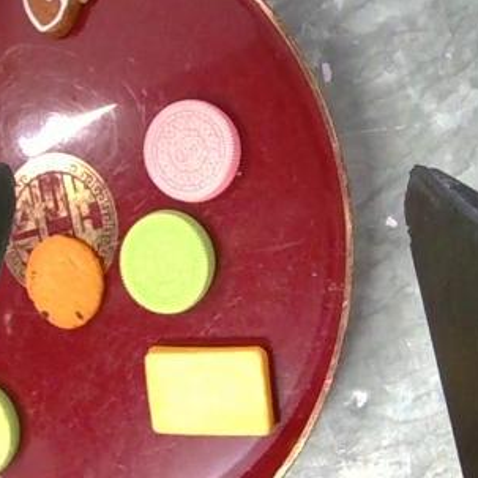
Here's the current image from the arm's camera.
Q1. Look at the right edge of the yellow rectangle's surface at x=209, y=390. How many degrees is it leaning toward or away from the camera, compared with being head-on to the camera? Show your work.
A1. Normal (right, down, forward): [-0.35, 0.13, -0.93]
Result: toward the camera by 24 degrees

